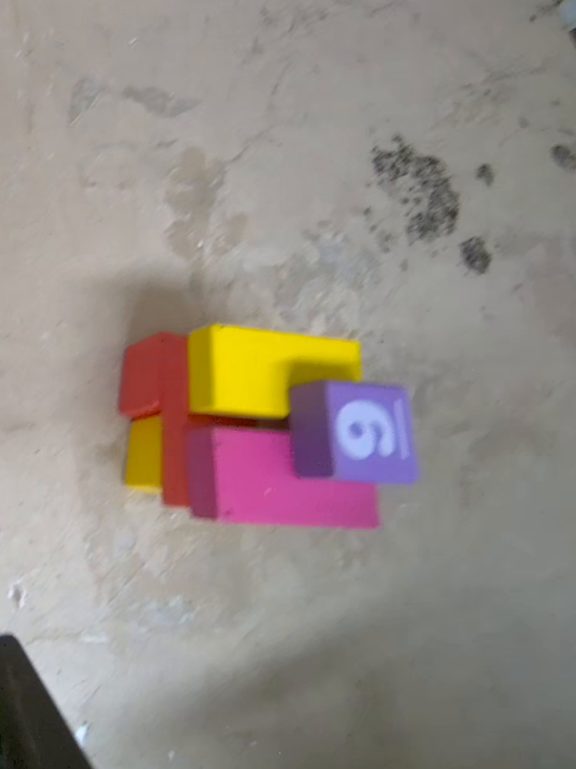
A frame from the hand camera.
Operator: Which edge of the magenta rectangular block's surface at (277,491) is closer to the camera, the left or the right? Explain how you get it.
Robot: Normal (right, down, forward): (0.67, -0.15, -0.72)
Result: left
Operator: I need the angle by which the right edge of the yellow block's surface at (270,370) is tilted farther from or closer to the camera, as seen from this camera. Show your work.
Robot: Normal (right, down, forward): (0.68, -0.14, -0.72)
Result: 42° farther
